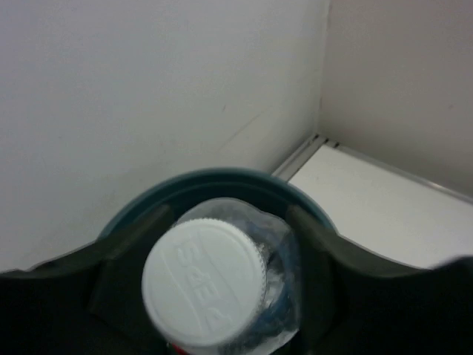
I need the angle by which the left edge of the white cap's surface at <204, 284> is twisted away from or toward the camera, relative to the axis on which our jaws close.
4° away

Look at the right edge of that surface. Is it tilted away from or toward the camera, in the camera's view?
toward

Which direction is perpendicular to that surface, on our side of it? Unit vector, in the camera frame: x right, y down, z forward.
[-0.08, -0.37, -0.93]

